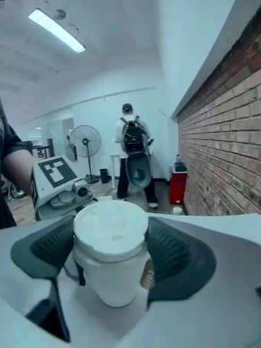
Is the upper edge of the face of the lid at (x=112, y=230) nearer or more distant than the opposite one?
More distant
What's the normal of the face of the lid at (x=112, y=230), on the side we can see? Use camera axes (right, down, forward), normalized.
(0.03, -0.80, -0.60)
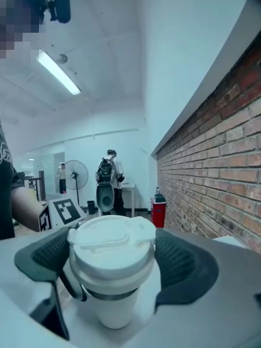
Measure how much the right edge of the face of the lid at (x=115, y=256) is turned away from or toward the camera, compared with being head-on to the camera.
4 degrees toward the camera
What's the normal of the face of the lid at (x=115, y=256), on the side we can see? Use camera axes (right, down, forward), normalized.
(-0.01, -0.93, -0.37)
